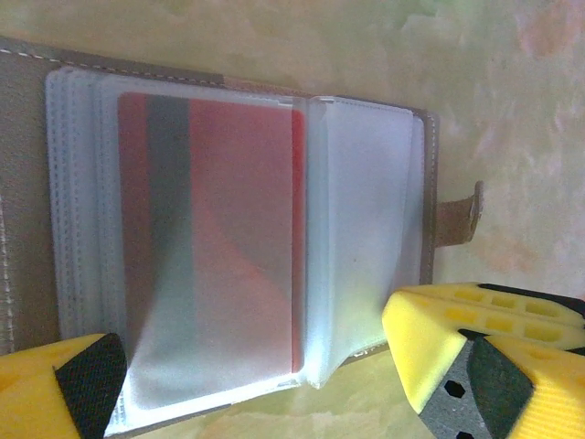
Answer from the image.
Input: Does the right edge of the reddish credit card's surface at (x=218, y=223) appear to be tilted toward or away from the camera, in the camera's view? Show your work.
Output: Normal (right, down, forward): [0.49, 0.08, -0.87]
Result: Away from the camera.
